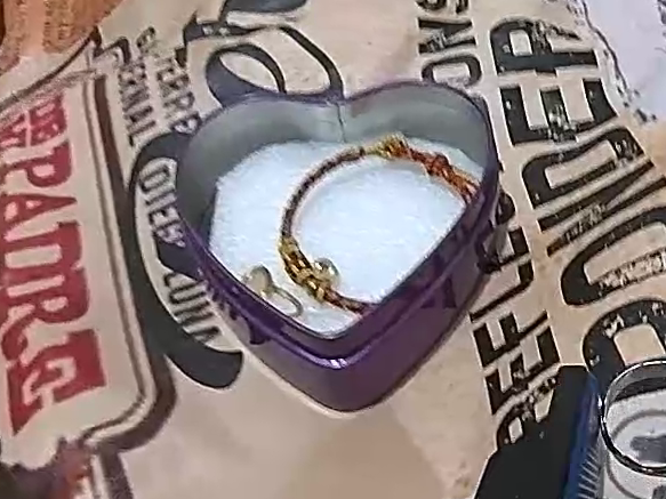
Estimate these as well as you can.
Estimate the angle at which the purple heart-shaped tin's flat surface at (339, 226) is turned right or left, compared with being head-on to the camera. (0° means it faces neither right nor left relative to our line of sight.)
left by 14°
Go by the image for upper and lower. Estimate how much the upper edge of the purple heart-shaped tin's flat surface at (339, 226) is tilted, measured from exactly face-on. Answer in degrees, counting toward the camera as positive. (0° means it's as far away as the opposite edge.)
-42
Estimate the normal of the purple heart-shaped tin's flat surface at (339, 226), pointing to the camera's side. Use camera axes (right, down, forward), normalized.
[-0.20, -0.63, -0.75]
